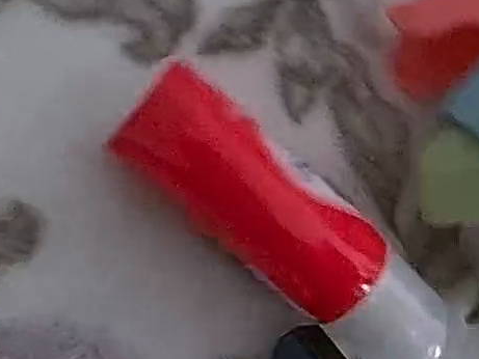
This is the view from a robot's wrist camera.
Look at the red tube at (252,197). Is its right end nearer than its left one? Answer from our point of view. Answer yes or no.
no

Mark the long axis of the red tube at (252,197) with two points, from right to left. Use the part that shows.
(361,301) and (139,97)

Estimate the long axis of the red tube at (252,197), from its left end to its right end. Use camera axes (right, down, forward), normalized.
(0.74, 0.66, 0.14)

